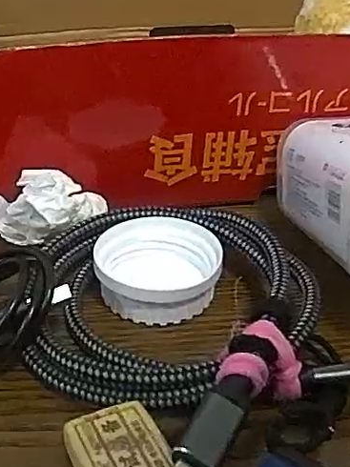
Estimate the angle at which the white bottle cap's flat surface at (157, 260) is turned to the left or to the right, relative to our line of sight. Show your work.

Normal (right, down, forward): [0.04, -0.82, -0.58]
Result: 3 deg to the right.

